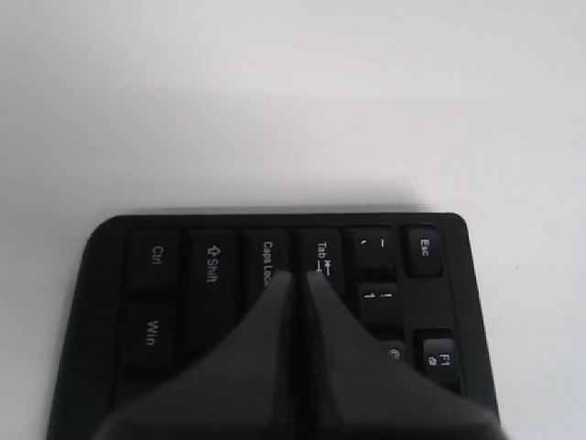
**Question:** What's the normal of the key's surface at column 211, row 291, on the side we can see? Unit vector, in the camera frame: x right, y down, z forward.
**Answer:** (0.11, -0.32, -0.94)

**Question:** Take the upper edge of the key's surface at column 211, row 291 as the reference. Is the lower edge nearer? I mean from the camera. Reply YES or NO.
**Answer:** YES

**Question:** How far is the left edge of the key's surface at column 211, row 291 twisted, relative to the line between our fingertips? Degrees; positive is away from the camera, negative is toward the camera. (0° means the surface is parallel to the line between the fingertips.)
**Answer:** -4

